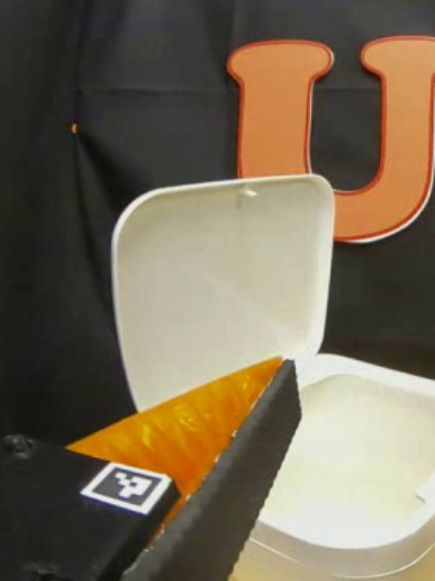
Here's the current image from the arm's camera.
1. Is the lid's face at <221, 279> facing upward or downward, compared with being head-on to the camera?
downward
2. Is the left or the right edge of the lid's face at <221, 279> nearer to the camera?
the left edge
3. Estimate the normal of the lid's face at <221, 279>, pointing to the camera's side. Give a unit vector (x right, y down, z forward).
x=0.68, y=0.34, z=-0.66
